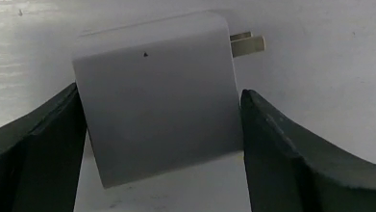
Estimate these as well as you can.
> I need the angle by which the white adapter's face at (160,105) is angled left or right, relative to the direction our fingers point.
14° right
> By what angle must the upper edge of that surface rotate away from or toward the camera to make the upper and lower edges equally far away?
Turn it 15° away from the camera
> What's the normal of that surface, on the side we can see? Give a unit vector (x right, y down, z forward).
x=0.19, y=0.26, z=-0.95
